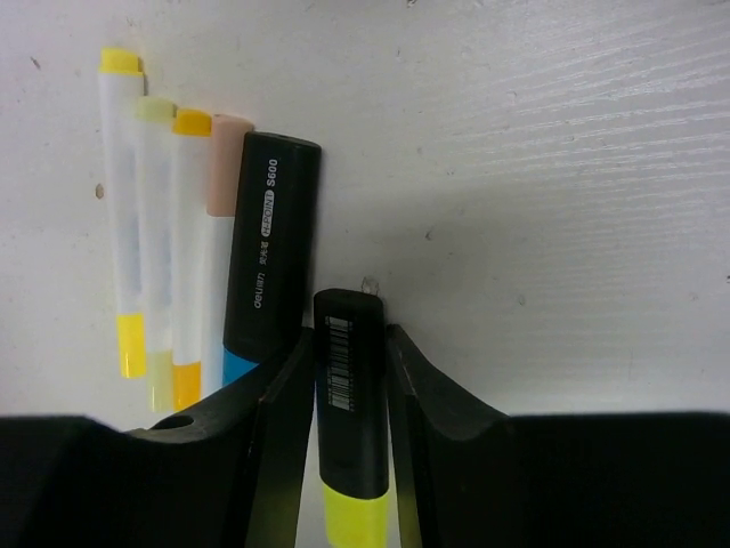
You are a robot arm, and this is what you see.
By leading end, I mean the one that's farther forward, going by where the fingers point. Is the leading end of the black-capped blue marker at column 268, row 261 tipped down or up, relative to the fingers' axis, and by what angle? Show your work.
Ends: upper column 290, row 137; lower column 246, row 386
Axis, lower to upper (right, down, forward): [0.23, -0.92, -0.32]
Fingers: [0.00, -0.76, 0.65]
Result: up by 60 degrees
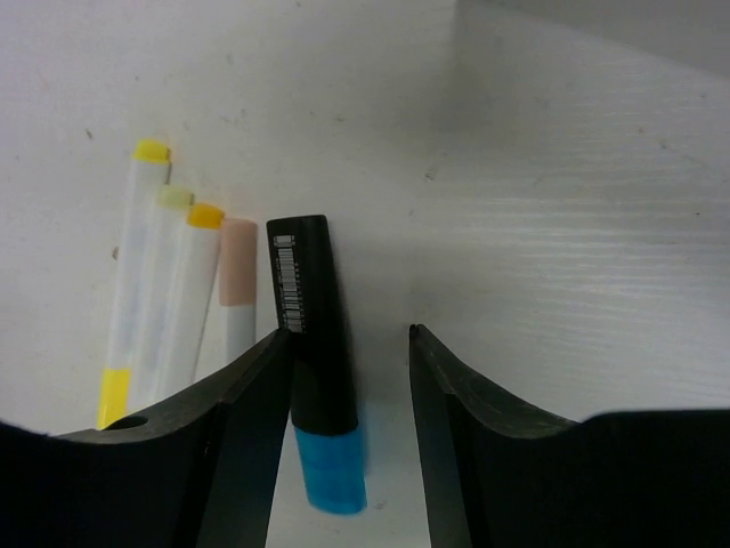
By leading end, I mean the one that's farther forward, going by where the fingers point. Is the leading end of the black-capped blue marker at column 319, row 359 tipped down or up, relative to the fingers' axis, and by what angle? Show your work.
Ends: upper column 299, row 216; lower column 342, row 515
Axis, lower to upper (right, down, forward): [-0.12, -0.98, -0.13]
Fingers: [0.00, -0.76, 0.65]
Result: up by 48 degrees
